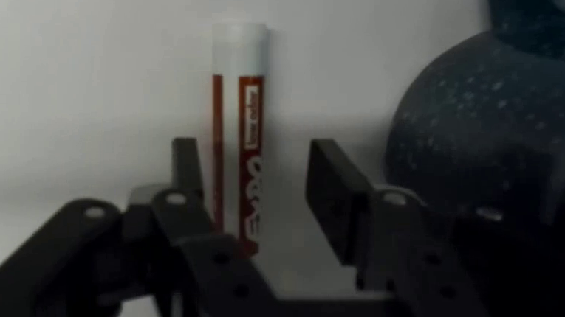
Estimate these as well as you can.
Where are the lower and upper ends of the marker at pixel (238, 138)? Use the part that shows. (237, 255) and (239, 22)
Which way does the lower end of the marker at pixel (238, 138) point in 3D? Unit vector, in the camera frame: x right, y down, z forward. [-0.03, 0.97, 0.23]
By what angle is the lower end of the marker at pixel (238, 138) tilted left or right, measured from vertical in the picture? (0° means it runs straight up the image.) left by 1 degree
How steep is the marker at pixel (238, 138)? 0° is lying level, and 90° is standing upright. 1 degree
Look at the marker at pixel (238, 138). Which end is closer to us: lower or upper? upper
